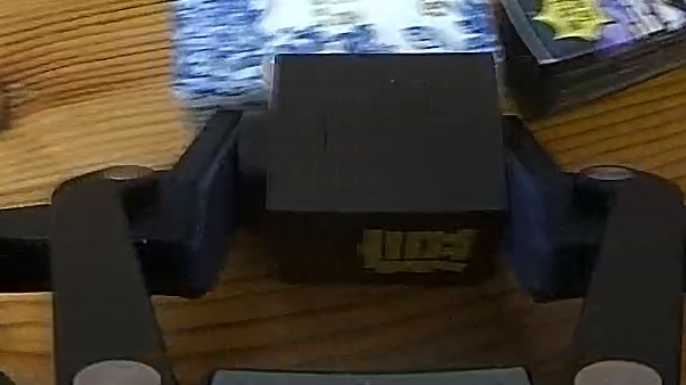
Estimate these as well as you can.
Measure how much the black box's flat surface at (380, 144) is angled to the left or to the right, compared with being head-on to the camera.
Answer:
left by 1°
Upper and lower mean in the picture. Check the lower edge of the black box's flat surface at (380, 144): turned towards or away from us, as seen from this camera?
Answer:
towards
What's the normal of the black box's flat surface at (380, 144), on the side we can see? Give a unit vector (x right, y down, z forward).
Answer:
x=-0.05, y=-0.45, z=-0.89
